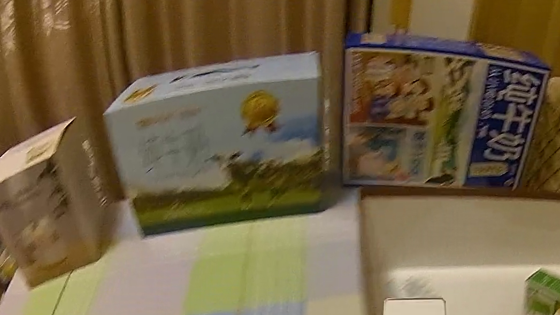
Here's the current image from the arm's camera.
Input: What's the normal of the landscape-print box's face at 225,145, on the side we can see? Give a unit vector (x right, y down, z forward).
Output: (-0.02, 0.45, -0.90)
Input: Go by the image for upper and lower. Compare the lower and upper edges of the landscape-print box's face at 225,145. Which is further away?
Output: lower
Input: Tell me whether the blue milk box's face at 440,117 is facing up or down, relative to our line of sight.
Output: down
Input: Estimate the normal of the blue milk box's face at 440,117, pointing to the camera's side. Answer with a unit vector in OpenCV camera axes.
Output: (-0.18, 0.46, -0.87)
